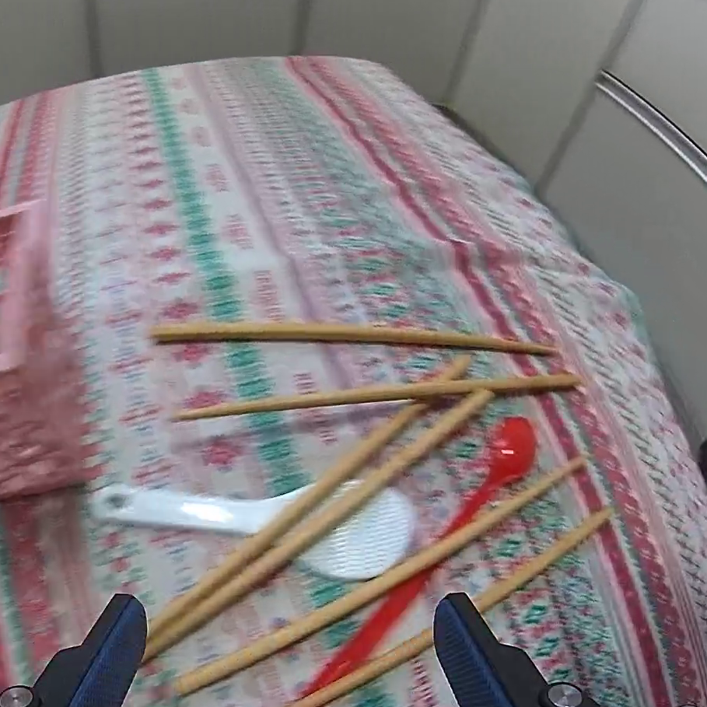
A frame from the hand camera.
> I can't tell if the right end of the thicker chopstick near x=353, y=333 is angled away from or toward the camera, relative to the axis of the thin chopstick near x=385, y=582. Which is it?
toward
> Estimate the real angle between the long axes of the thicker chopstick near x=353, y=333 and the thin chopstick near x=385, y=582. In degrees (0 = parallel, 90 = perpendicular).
23°
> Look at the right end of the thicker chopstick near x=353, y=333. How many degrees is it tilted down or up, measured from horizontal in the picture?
down by 2°
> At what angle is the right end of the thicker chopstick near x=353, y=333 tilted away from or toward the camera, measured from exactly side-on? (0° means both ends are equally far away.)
away by 19°
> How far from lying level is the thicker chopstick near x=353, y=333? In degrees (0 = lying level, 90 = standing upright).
0°
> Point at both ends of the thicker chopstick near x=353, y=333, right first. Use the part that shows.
x=555, y=351 and x=149, y=334
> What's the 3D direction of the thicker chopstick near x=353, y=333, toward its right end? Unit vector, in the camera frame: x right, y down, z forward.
x=0.96, y=0.03, z=0.27
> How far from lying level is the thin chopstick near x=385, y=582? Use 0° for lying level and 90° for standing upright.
1°
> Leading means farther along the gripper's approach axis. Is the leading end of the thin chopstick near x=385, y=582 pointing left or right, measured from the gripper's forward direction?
right
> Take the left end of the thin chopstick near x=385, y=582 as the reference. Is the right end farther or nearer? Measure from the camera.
farther
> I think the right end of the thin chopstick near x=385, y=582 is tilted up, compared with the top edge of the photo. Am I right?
yes
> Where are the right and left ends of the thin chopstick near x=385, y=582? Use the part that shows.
x=582, y=457 and x=176, y=689
